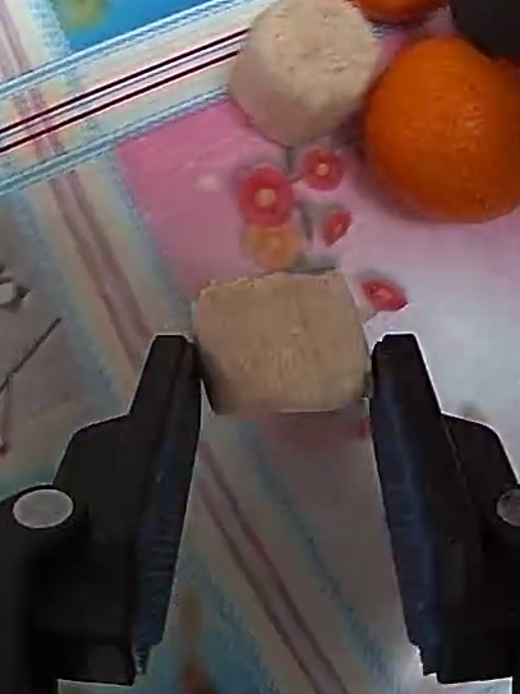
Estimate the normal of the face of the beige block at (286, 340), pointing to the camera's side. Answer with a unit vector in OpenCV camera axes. x=0.06, y=-0.12, z=-0.99
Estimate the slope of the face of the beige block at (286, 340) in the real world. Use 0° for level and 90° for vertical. 4°
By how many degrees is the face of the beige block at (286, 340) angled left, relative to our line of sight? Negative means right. -6
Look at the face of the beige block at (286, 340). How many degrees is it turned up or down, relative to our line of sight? 7° up
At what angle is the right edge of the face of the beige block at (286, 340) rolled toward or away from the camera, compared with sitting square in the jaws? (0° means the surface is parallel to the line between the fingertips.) 4° away
